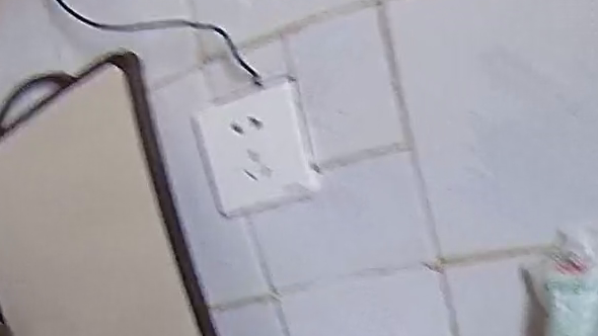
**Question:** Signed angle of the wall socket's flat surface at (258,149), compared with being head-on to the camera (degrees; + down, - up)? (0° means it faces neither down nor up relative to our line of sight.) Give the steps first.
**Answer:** Normal (right, down, forward): (-0.46, 0.30, -0.84)
Result: 19

